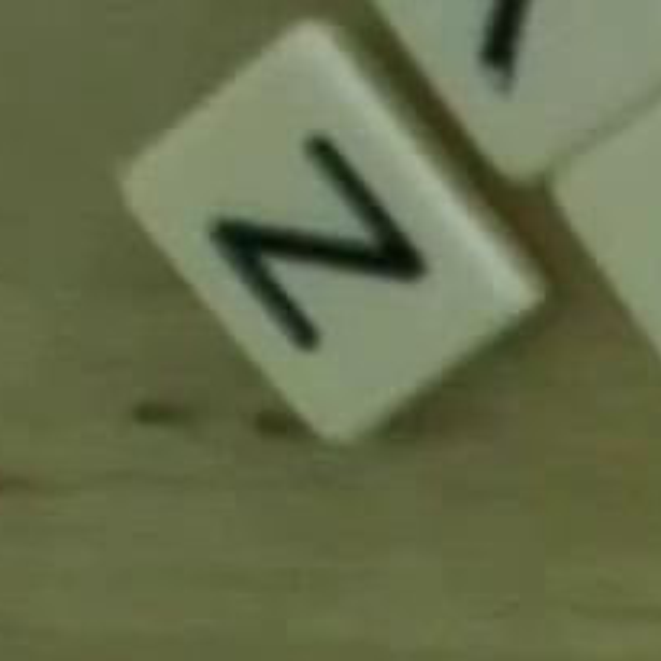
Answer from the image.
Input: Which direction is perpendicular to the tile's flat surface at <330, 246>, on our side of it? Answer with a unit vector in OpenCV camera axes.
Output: x=-0.56, y=0.20, z=-0.80
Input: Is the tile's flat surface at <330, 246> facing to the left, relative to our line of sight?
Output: yes
